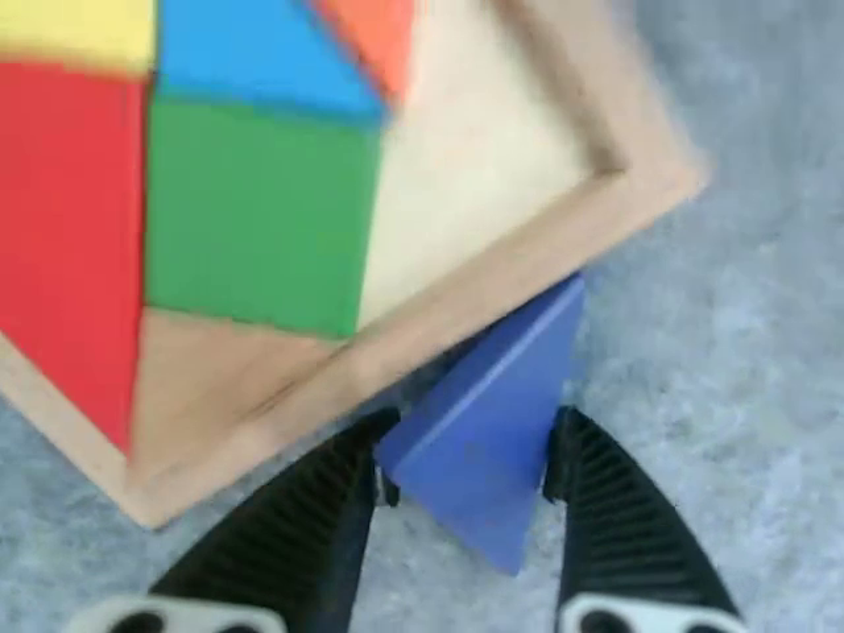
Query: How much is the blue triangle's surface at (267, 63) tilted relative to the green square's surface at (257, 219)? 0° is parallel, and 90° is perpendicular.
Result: 2°
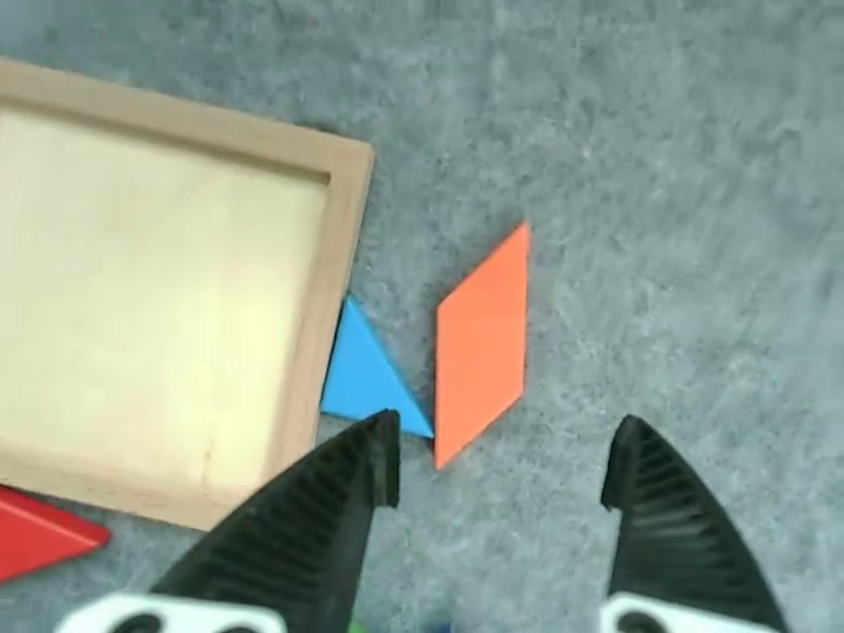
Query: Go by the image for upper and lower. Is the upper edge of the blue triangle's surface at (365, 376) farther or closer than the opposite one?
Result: Closer
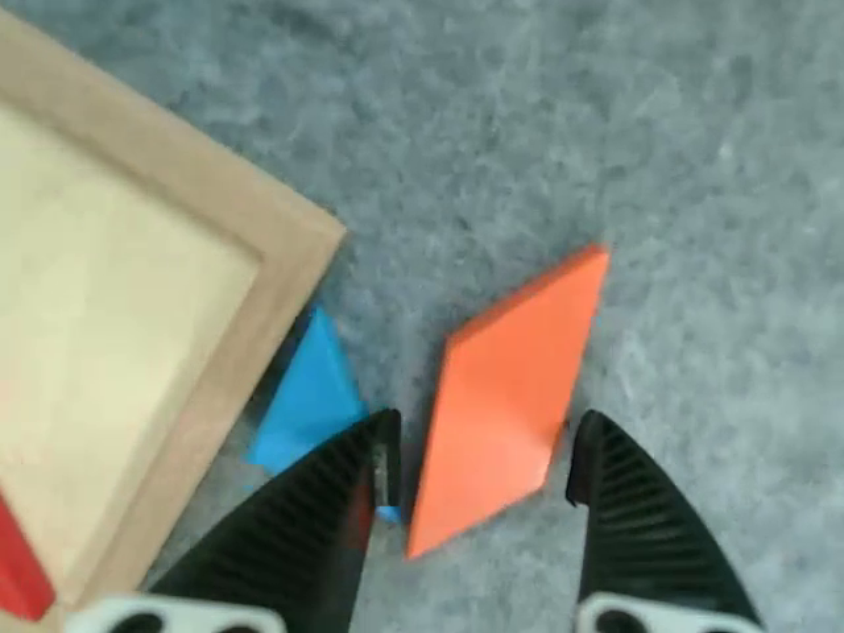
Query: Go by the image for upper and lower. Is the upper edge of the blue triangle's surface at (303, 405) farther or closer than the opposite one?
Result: Closer
